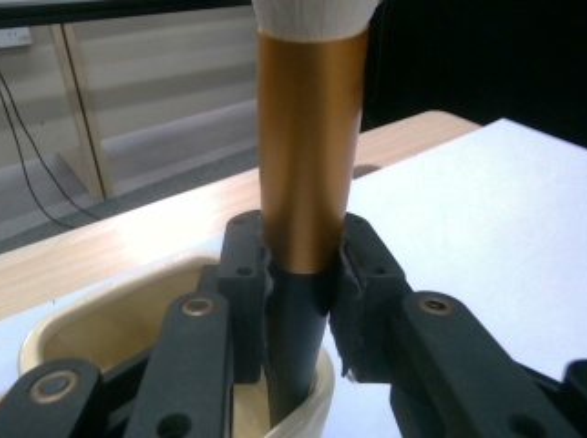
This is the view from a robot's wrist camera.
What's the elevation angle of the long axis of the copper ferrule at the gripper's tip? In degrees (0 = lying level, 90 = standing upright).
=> 85°
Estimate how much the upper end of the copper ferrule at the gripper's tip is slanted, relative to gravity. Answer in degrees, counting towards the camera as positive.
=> -4
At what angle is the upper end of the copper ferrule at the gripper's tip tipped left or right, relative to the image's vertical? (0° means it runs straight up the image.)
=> right by 6°
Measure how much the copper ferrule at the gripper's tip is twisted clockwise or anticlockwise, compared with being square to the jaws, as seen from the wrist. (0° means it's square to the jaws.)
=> clockwise by 2°
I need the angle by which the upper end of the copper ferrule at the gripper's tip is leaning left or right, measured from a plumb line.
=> right by 3°
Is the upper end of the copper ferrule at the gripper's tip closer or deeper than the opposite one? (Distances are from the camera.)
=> closer
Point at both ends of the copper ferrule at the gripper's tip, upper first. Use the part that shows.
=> <319, 29> and <292, 272>
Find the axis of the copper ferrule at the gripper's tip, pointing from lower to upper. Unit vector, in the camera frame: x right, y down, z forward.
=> [0.09, -0.85, -0.51]
